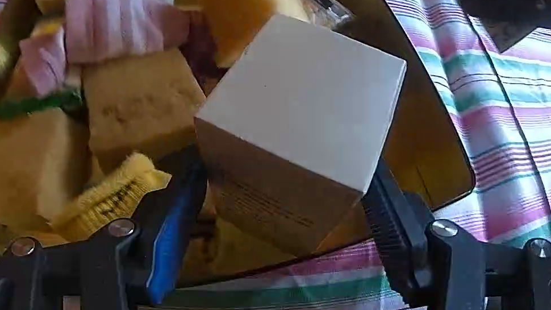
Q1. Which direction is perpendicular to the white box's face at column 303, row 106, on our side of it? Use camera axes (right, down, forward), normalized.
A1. [0.04, -0.45, -0.89]

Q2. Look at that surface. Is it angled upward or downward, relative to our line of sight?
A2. Up

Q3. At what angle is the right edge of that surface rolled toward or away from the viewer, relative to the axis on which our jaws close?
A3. Away by 2 deg

